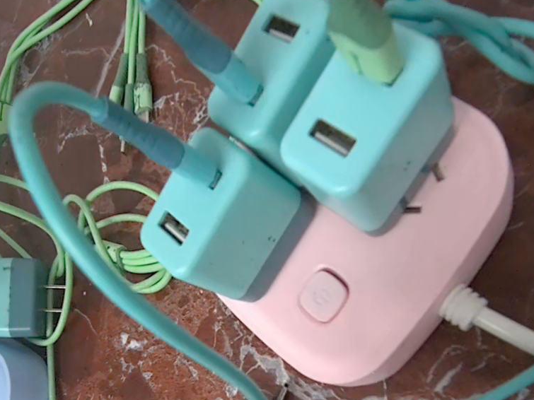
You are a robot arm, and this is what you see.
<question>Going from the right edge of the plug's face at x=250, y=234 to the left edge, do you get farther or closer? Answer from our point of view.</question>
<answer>closer</answer>
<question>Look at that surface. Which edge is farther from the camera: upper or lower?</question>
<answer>the lower edge</answer>
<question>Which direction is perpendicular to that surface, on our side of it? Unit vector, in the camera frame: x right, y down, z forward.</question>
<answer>x=0.67, y=0.45, z=-0.59</answer>
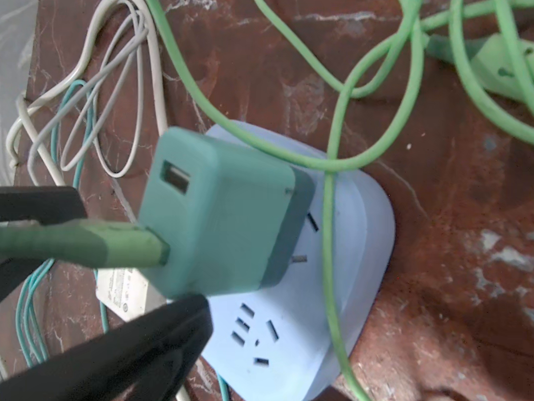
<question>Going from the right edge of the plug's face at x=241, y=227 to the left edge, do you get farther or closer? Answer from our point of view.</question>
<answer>closer</answer>
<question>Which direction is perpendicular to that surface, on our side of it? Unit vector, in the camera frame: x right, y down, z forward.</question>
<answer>x=0.65, y=0.38, z=-0.66</answer>
